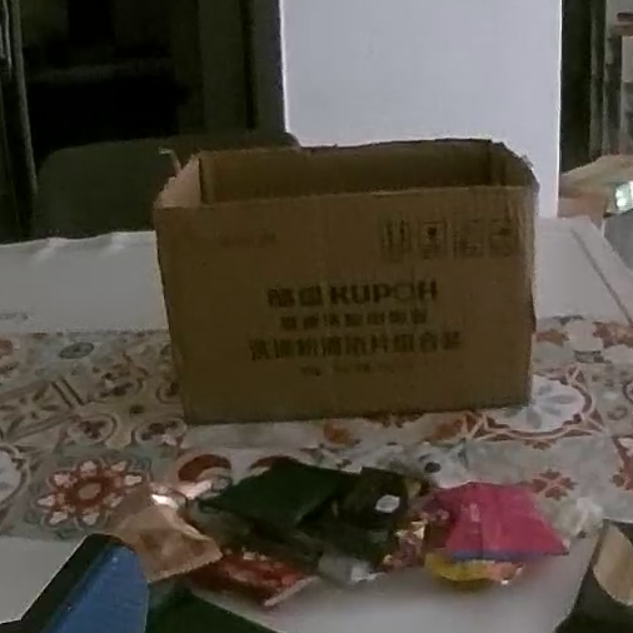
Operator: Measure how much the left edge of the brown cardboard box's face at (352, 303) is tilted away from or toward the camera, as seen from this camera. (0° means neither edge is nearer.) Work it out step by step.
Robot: Normal (right, down, forward): (-0.05, 0.43, -0.90)
Result: 1° away from the camera.
